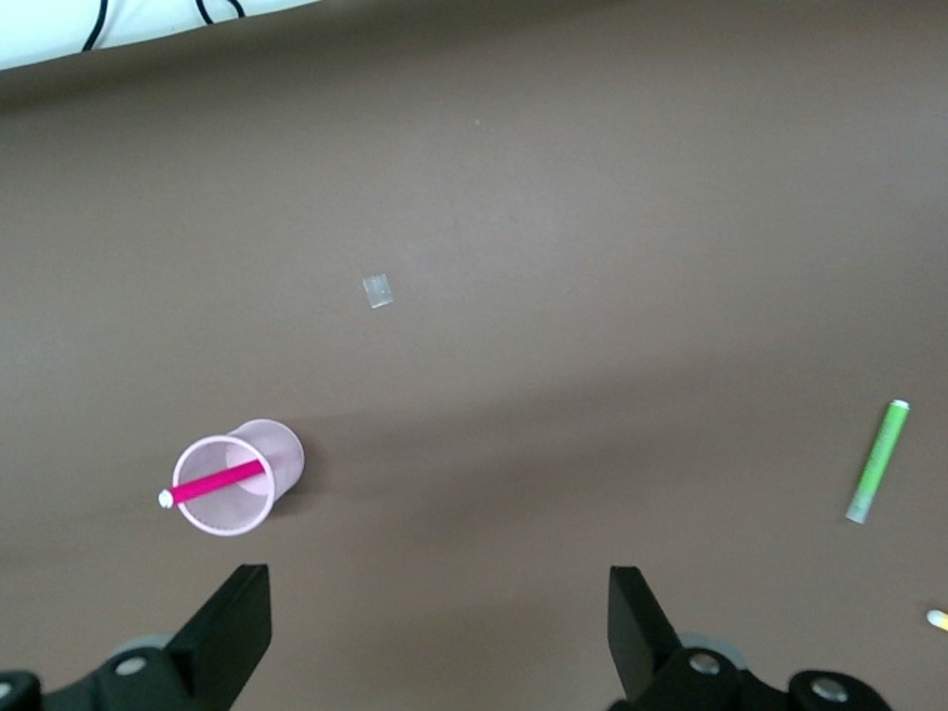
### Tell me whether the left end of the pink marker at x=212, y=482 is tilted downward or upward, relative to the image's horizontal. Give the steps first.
Ends: left x=159, y=502; right x=262, y=464
Result: Downward

